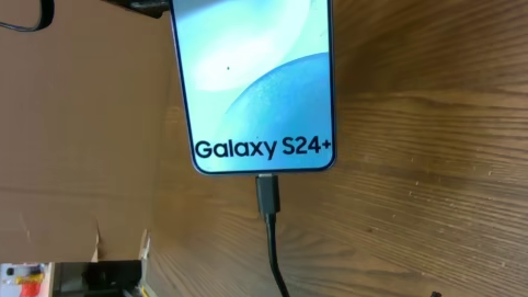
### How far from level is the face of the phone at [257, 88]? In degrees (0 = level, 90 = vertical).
51 deg

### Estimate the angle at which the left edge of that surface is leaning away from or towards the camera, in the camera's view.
Away by 10 deg

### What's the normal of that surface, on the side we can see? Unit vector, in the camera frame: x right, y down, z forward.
[-0.16, 0.15, -0.98]

